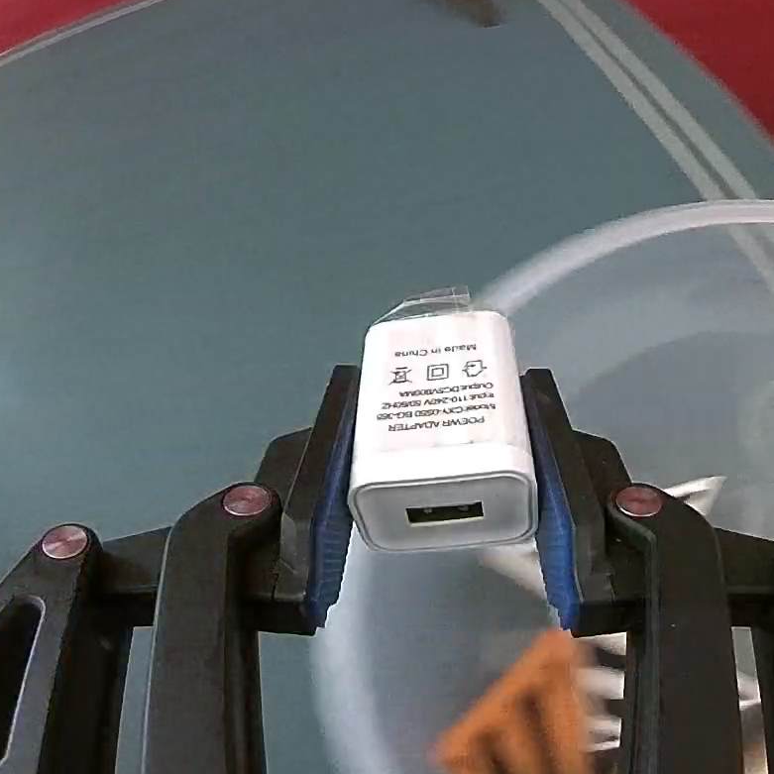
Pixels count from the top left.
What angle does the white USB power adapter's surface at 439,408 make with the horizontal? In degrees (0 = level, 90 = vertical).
12°

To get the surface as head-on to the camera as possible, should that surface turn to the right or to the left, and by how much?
turn it 11° to the right

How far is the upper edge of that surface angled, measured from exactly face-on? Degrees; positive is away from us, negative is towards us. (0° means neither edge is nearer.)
40

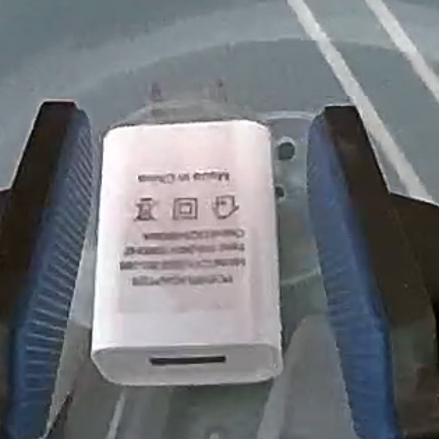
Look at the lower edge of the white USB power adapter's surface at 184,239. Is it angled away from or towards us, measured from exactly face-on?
towards us

